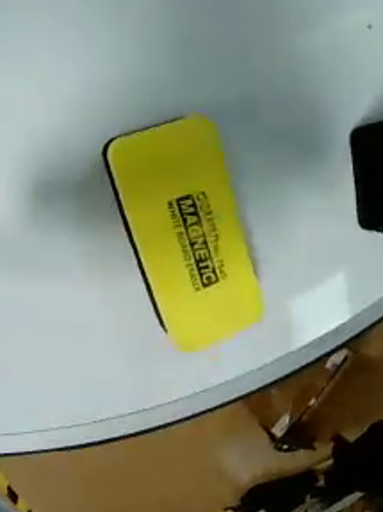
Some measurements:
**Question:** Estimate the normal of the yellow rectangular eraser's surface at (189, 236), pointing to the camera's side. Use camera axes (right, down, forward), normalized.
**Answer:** x=0.32, y=0.26, z=-0.91

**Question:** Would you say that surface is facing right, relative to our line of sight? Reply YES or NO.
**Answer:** YES

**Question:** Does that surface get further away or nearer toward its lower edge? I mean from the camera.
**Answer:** further away

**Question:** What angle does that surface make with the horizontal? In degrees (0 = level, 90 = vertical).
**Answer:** 2 deg

